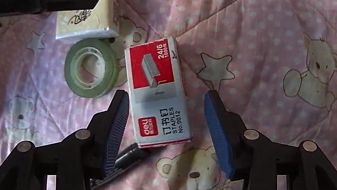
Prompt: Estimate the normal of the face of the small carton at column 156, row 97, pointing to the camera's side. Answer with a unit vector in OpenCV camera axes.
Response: (-0.24, -0.04, -0.97)

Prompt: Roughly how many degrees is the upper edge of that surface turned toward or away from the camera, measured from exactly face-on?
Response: Away from the camera by 2 degrees

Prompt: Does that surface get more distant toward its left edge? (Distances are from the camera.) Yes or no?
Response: Yes

